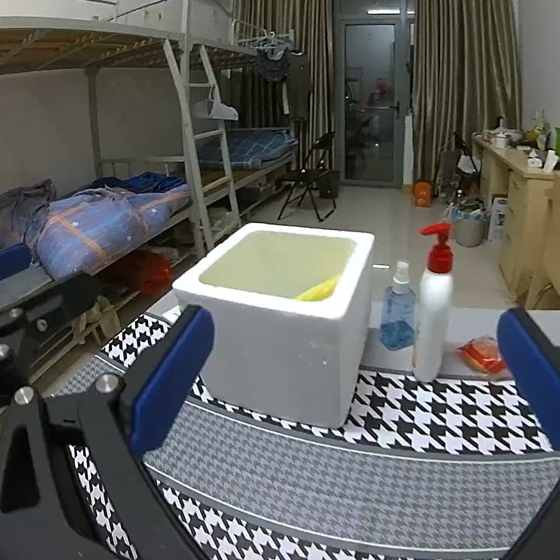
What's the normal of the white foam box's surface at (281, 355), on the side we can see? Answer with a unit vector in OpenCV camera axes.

x=-0.38, y=0.49, z=-0.78

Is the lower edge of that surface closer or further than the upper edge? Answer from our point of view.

further

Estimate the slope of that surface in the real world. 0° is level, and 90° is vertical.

89°

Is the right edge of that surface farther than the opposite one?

no

